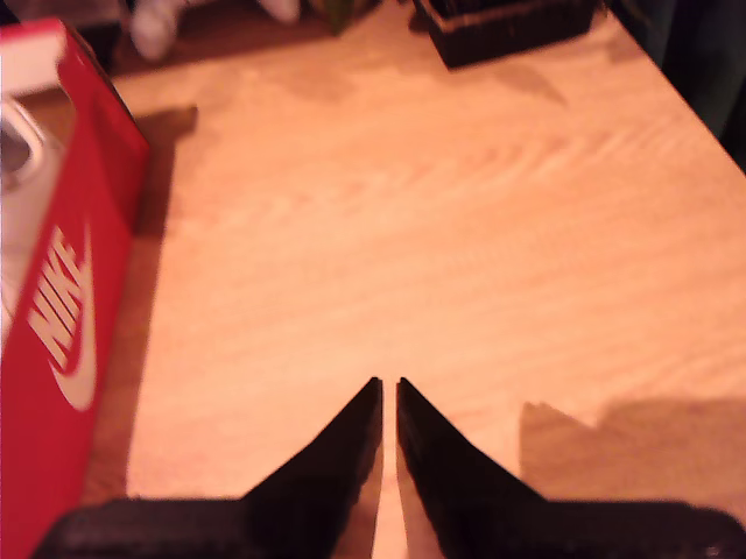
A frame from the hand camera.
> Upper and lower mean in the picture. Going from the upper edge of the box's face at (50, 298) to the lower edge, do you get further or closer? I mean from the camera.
Closer
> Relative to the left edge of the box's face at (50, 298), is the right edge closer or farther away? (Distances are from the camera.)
Farther away
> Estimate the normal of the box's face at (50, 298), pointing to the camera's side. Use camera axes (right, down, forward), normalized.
[0.99, -0.17, -0.04]
